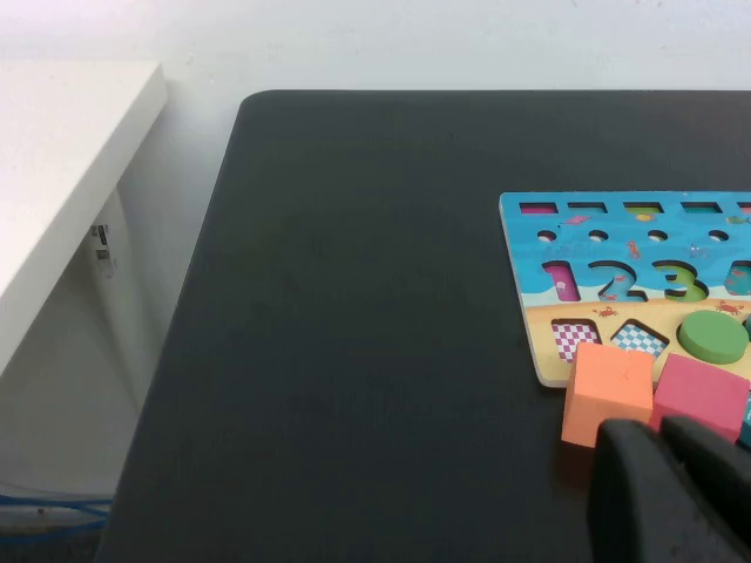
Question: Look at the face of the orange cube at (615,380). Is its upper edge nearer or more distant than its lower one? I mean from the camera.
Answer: More distant.

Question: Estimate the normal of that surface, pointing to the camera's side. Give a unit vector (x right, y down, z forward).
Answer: x=0.01, y=-0.77, z=-0.64

